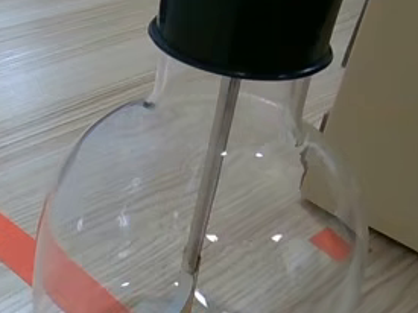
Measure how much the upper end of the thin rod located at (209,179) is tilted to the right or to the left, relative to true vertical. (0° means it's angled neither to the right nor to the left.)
3 degrees right
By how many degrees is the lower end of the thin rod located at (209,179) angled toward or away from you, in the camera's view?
4 degrees away
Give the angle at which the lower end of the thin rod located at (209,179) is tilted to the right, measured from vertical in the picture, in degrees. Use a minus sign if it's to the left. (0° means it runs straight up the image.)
-13
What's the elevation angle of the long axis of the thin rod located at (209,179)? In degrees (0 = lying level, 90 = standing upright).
63 degrees
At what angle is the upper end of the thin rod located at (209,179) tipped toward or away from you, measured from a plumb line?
27 degrees away
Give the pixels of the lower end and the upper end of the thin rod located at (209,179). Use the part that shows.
(187,274) and (231,77)
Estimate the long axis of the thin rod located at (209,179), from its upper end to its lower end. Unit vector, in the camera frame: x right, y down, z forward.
(-0.20, 0.98, 0.03)
